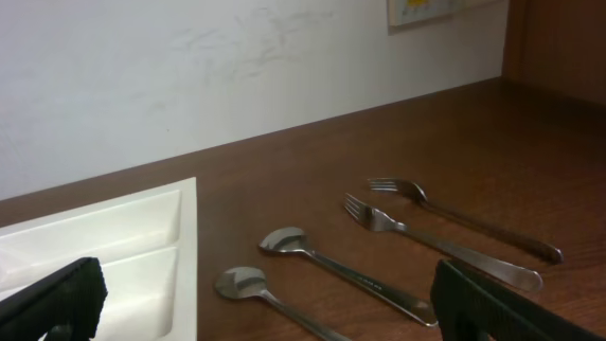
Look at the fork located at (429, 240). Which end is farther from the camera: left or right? The left end
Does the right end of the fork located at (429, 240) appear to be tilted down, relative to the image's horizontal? Yes
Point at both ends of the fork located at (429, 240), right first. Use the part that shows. (542, 286) and (342, 205)
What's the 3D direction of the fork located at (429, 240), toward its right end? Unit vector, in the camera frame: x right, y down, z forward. (0.74, 0.26, -0.62)
